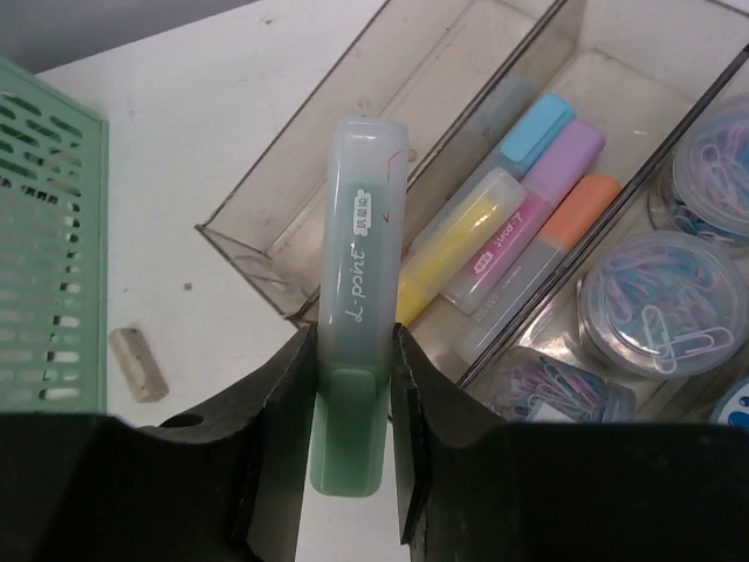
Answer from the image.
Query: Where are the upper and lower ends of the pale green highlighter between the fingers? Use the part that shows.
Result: (373, 119) and (343, 496)
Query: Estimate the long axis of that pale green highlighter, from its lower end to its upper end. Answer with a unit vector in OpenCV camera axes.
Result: [0.08, -0.99, -0.06]
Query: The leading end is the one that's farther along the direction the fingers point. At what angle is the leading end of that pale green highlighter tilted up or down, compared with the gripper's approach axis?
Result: up by 43°
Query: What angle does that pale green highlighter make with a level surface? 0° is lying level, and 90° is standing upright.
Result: 12°
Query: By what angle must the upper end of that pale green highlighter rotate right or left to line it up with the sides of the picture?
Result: turn it left by 5°
